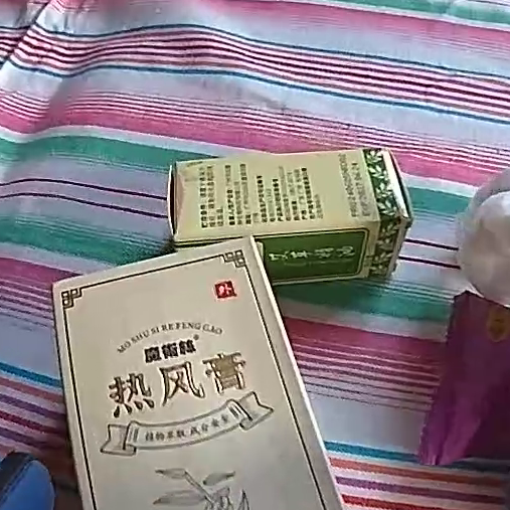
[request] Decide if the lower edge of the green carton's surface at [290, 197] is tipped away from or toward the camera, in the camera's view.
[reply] Toward.
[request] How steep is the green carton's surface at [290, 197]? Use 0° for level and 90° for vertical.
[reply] 3°.
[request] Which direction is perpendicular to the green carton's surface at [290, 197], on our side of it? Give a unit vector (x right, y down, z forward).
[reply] x=-0.03, y=-0.54, z=-0.84
